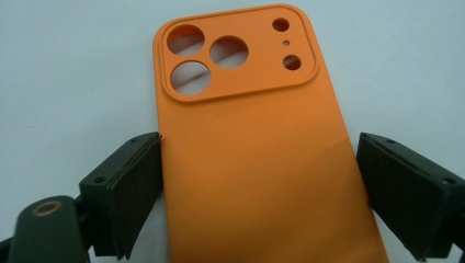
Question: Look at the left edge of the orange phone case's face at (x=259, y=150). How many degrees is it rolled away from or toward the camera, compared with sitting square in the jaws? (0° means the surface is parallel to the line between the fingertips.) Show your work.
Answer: Normal (right, down, forward): [-0.02, -0.25, -0.97]
Line between the fingertips: [1.00, 0.00, 0.00]
Result: away by 1°

